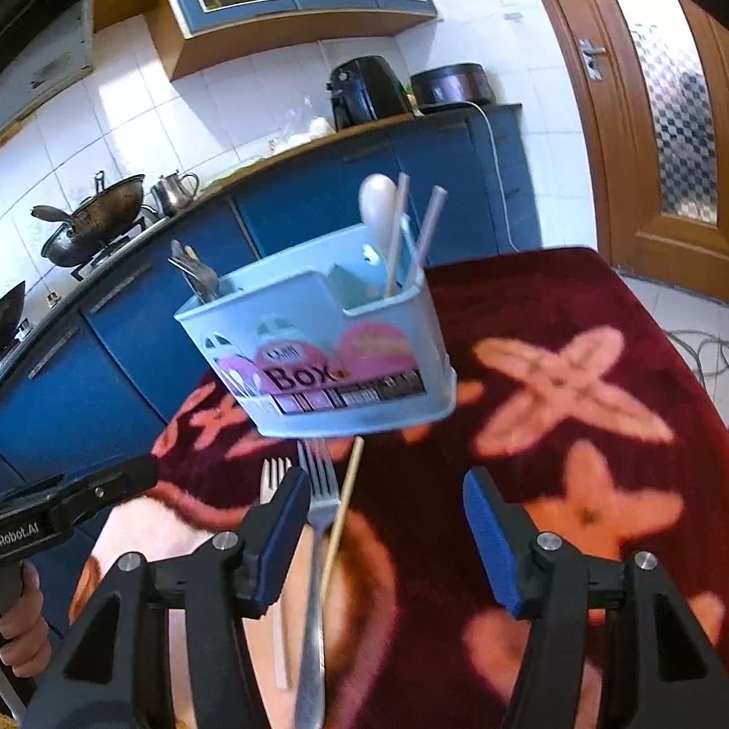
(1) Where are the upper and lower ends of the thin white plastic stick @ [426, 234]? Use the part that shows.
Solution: [441, 186] and [412, 282]
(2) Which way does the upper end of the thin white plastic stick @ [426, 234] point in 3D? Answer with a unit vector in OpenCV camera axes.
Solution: [0.13, -0.61, -0.78]
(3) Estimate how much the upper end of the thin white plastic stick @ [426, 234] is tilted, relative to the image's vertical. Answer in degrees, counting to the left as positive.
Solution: -17
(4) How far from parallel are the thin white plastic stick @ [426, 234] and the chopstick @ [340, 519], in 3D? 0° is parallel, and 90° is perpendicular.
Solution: 82 degrees.
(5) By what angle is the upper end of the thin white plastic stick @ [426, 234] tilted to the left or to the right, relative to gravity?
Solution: To the right by 29 degrees.
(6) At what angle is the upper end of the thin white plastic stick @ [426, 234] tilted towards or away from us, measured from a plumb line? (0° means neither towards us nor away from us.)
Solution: Towards us by 17 degrees.
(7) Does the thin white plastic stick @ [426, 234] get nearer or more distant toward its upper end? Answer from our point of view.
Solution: Nearer.
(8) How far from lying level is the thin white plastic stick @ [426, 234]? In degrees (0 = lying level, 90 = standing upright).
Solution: 58 degrees.
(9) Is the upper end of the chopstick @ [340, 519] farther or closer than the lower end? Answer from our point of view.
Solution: Farther.
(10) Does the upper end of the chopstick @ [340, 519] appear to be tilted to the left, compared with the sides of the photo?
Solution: No.
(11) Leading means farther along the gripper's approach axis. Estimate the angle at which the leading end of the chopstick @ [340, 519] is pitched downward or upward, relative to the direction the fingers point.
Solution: Upward by 30 degrees.
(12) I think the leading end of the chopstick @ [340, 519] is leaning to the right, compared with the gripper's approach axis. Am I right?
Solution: Yes.
